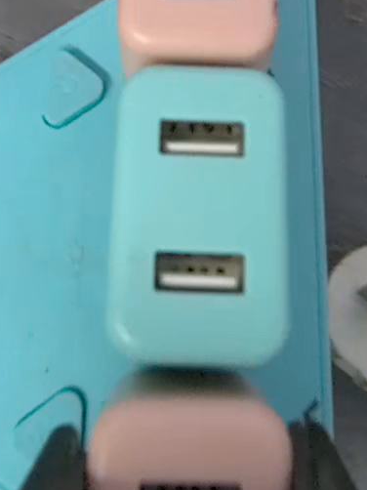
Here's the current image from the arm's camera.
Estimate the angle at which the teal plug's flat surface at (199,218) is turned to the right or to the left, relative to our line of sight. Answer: Right by 5°.
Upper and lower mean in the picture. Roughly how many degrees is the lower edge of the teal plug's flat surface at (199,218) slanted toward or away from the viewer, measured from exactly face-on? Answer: Toward by 7°.
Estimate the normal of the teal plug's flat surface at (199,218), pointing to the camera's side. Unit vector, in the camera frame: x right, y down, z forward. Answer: [0.06, -0.09, -0.99]
